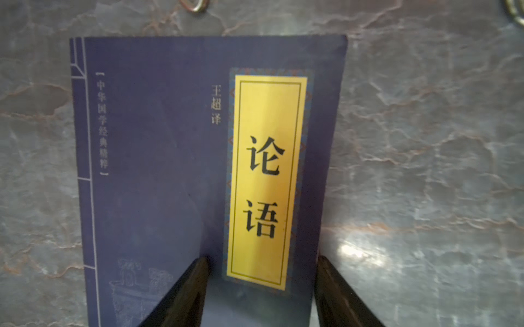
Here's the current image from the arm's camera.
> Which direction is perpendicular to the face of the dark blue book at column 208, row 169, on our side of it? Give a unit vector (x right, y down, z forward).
x=-0.15, y=0.12, z=-0.98
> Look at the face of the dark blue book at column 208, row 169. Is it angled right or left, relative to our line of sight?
left
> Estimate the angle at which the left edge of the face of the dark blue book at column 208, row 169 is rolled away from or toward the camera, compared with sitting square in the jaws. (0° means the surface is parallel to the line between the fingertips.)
9 deg away from the camera
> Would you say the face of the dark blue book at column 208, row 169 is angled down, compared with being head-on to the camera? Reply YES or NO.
YES
